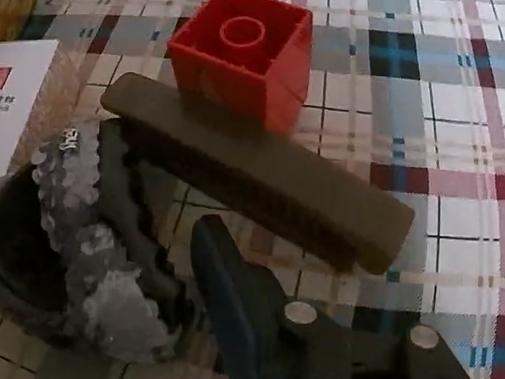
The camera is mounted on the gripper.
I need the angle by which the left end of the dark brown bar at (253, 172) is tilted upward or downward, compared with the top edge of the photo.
29 deg up
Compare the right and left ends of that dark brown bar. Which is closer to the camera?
right
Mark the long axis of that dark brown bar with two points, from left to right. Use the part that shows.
(105, 91) and (398, 253)
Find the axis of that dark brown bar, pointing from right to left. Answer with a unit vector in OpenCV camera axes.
(-0.85, -0.48, 0.22)
